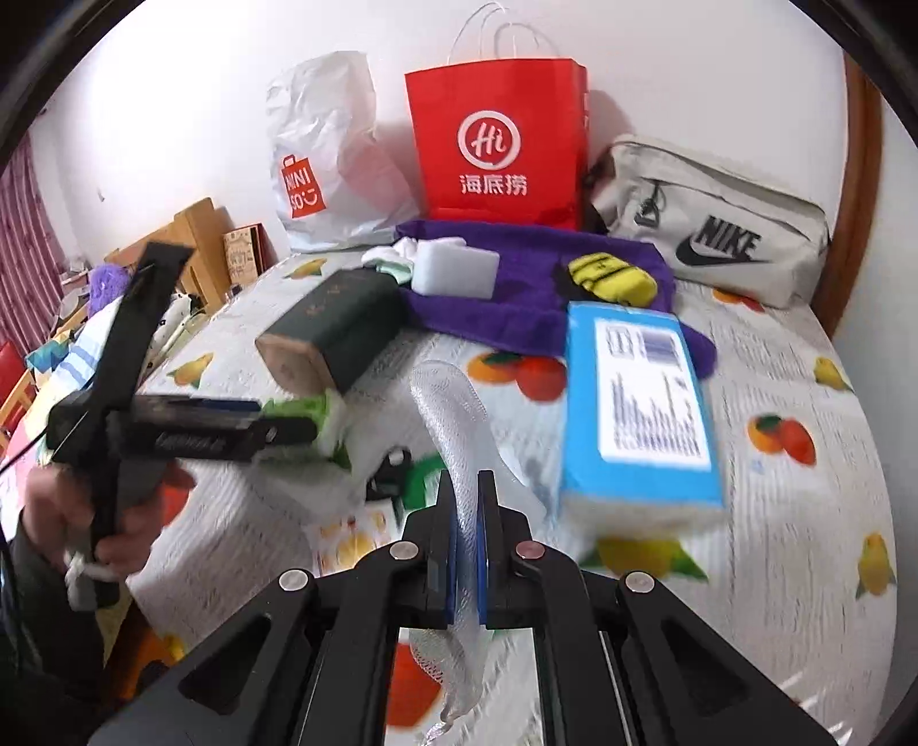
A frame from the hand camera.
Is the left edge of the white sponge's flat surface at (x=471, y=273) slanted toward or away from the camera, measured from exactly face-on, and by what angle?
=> Toward the camera by 34°
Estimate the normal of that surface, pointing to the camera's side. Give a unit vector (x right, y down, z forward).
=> x=0.52, y=0.37, z=-0.77
